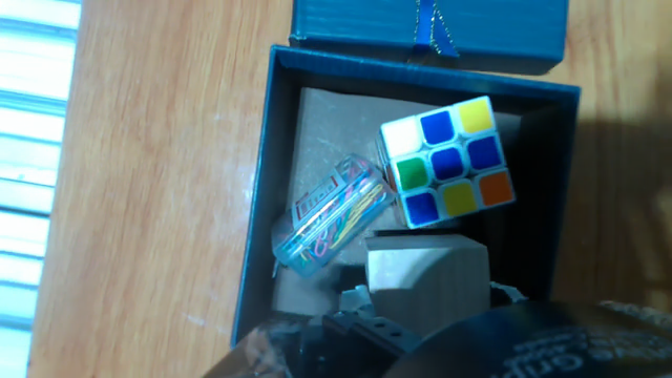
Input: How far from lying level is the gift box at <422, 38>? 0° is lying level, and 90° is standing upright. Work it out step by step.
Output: Ends: left <290, 29>; right <565, 46>
Axis, right to left (right, down, forward): x=-1.00, y=-0.06, z=0.01
Up: x=-0.03, y=0.01, z=-1.00
Result: 1 degree
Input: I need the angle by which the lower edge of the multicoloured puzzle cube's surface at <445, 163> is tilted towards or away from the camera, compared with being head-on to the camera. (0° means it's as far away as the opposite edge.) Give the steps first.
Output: Normal (right, down, forward): x=-0.05, y=0.00, z=-1.00
Result: 3 degrees towards the camera
